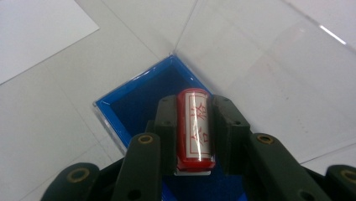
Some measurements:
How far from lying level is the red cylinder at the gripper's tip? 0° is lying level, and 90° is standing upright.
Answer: 4°.
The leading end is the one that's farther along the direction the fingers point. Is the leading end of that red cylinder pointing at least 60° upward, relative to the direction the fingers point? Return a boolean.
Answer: False
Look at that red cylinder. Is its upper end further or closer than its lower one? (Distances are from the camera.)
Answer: Further.
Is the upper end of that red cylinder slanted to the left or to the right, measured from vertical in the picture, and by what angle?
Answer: 5° left.
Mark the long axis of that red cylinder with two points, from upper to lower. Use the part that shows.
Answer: (190, 88) and (196, 172)
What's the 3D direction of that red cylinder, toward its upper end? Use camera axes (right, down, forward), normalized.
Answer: x=-0.04, y=-0.89, z=0.45
